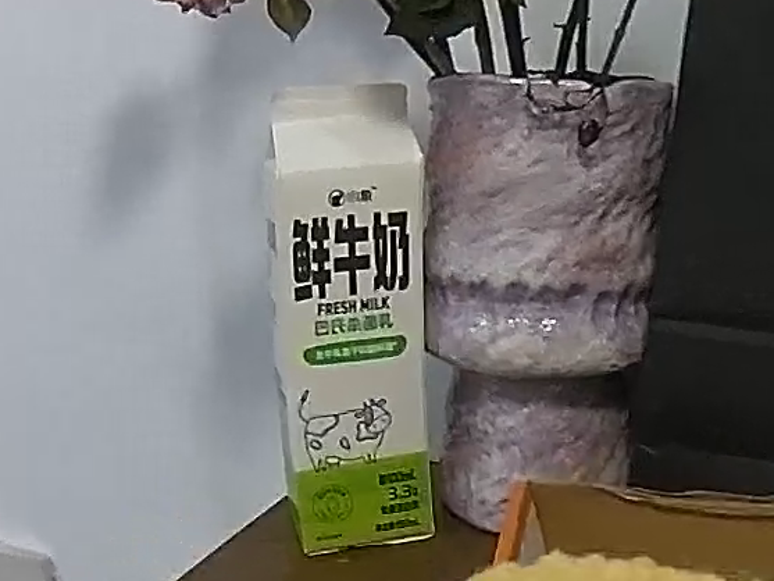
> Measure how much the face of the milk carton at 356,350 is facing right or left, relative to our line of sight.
9° right
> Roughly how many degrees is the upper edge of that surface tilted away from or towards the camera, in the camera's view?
14° towards
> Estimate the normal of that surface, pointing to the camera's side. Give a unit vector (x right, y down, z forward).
(0.18, 0.19, -0.97)
